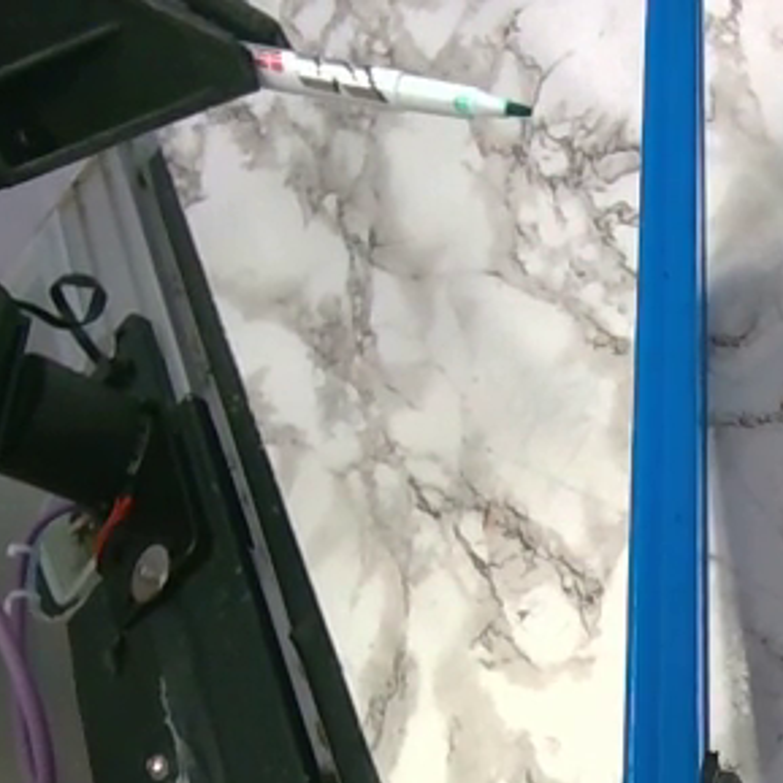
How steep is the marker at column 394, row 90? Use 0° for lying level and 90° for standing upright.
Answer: 30°
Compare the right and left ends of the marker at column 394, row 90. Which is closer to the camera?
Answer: the right end
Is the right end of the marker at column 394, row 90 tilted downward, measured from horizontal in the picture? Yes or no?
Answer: yes
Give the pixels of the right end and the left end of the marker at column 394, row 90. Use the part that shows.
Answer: column 529, row 113 and column 248, row 66
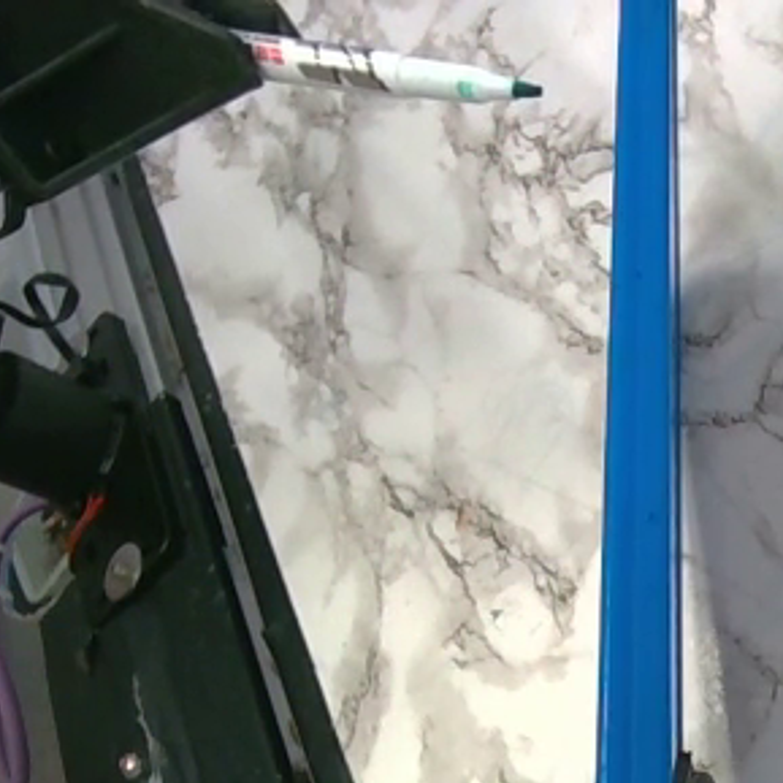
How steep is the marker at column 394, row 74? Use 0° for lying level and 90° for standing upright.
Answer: 22°
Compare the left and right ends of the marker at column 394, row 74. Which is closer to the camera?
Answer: the right end
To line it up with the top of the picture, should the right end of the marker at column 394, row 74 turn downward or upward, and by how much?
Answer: turn it 8° upward
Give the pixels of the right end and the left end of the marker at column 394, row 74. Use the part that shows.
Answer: column 540, row 94 and column 238, row 53
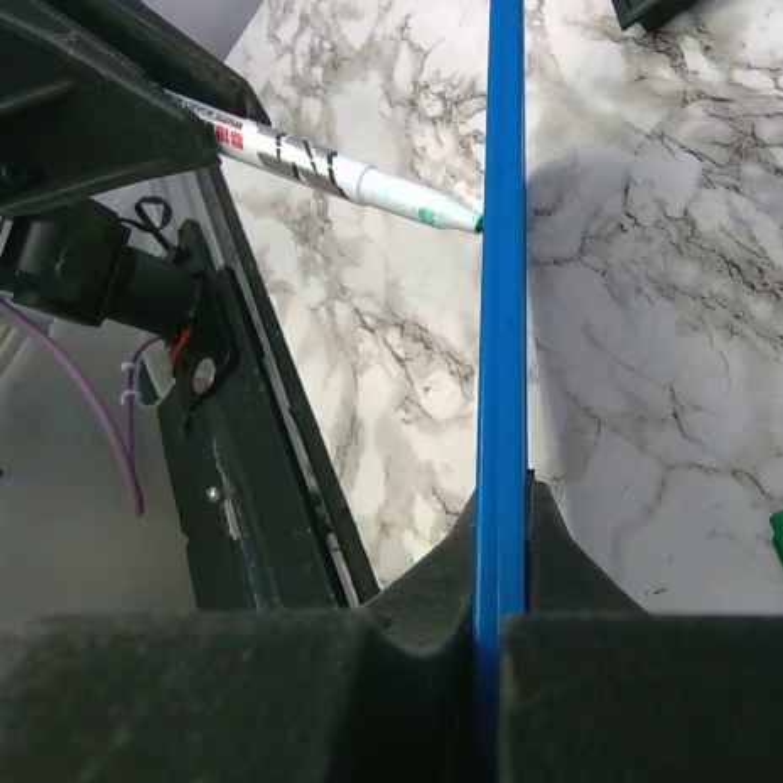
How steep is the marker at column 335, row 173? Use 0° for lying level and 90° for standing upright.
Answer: 28°
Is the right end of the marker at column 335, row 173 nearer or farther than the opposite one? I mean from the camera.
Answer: nearer
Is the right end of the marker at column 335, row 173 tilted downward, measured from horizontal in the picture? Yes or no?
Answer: yes
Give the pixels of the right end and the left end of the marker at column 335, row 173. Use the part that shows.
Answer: column 482, row 227 and column 162, row 109
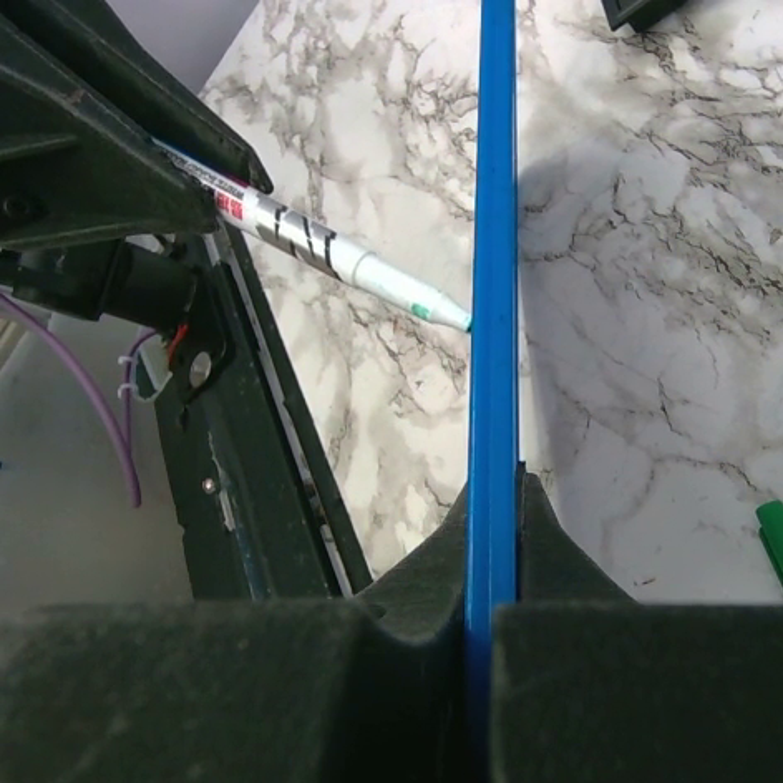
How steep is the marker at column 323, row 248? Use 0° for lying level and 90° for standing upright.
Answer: 28°
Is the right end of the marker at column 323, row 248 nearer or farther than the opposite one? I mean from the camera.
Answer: nearer
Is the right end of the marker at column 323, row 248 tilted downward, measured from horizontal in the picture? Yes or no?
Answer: yes
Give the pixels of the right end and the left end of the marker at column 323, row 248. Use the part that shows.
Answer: column 470, row 327 and column 148, row 154
